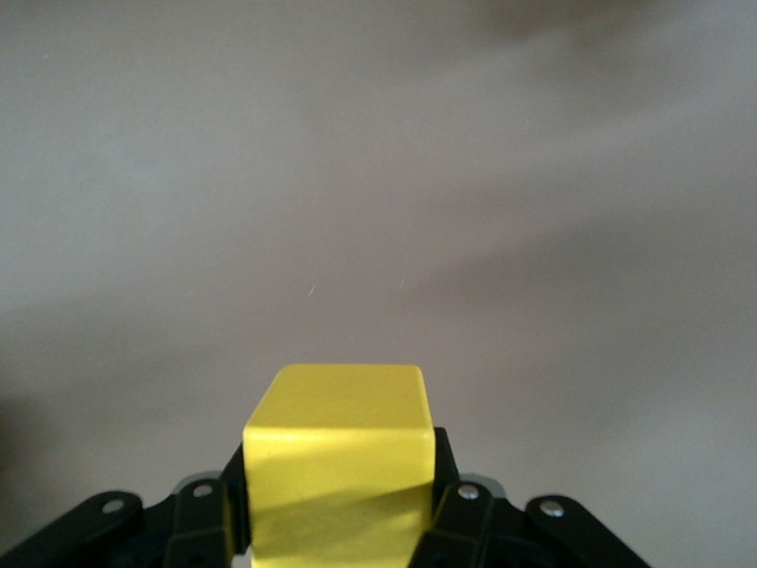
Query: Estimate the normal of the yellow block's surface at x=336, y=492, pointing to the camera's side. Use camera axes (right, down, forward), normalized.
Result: [-0.01, 0.15, -0.99]
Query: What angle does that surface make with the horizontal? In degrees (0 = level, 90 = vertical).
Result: 8 degrees.
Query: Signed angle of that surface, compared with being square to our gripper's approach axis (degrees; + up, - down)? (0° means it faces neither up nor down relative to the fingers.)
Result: -2
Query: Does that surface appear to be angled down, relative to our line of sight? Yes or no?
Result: Yes.
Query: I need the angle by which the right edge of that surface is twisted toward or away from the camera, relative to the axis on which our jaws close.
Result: Toward by 1 degree.
